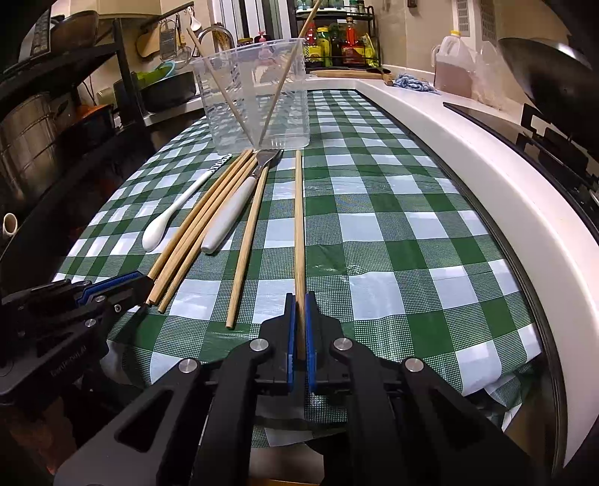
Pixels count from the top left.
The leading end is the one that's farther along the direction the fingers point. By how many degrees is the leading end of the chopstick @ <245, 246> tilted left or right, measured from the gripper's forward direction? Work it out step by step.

Ends: upper <267, 165>; lower <229, 328>
Axis, lower to upper (right, down, forward): [0.01, -0.71, 0.70]
Fingers: [0.00, -0.25, 0.97]
Result: right by 1 degree

